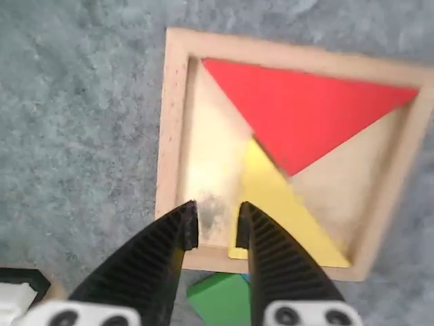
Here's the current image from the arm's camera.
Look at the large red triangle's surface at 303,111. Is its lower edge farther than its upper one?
yes
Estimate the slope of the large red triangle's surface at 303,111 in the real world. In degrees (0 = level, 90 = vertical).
1 degree
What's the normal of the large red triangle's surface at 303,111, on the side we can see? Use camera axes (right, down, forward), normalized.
(0.05, 0.37, -0.93)
